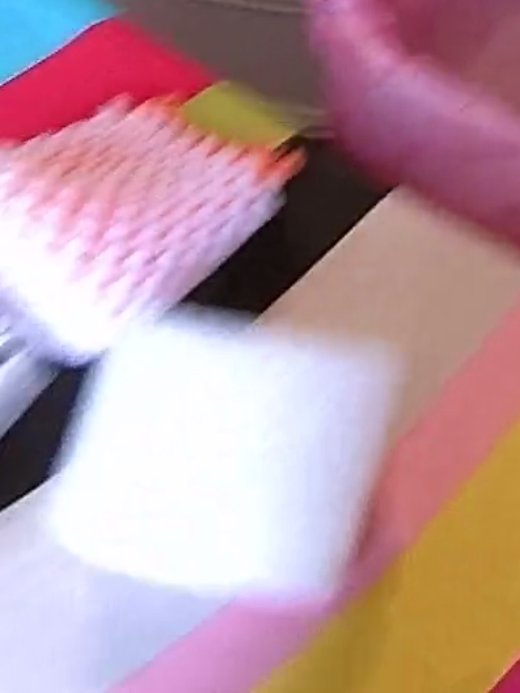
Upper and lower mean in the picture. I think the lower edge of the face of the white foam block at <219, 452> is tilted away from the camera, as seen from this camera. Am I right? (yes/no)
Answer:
No
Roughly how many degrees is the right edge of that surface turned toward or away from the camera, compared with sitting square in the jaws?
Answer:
Toward the camera by 1°
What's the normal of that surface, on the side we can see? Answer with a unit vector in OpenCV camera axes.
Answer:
(0.02, -0.36, -0.93)
